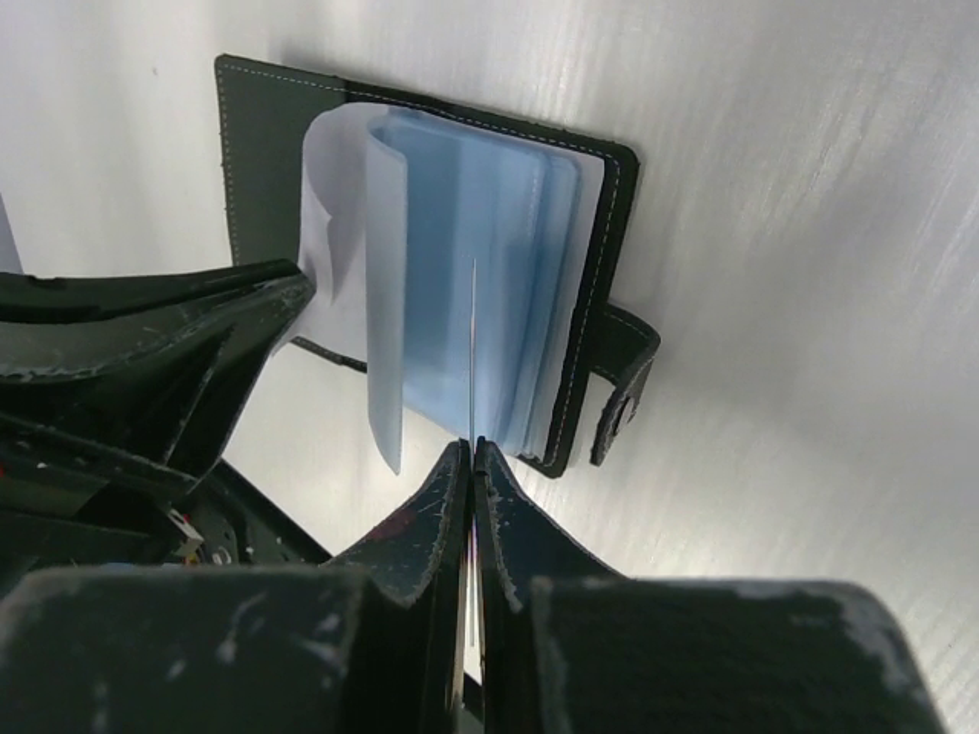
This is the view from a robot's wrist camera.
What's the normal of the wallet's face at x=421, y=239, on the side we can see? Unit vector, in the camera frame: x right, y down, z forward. (-0.60, 0.32, -0.73)
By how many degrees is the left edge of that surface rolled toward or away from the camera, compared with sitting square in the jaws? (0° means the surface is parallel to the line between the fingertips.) 37 degrees away
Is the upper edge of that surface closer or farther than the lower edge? Closer
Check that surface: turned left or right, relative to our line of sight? Left
